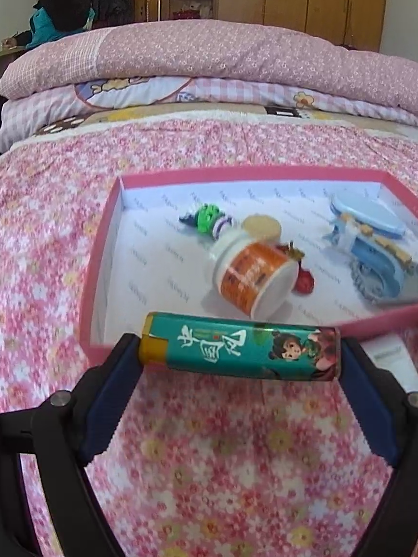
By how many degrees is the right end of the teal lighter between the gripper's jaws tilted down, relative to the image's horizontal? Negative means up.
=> 6
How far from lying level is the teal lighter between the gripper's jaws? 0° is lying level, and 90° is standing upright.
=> 5°
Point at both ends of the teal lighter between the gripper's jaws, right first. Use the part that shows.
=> <341, 357> and <141, 336>
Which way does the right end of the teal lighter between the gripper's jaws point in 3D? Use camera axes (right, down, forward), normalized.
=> x=0.98, y=0.09, z=-0.18
